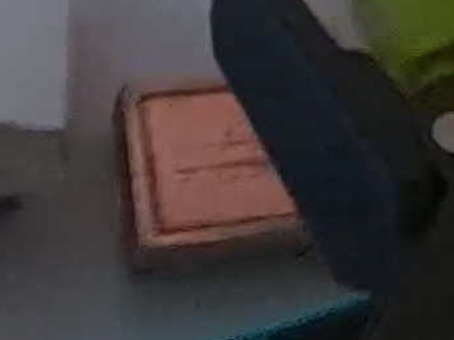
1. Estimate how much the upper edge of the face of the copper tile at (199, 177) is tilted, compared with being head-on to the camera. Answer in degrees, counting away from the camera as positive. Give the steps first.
Normal (right, down, forward): [0.24, -0.47, -0.85]
Result: 28
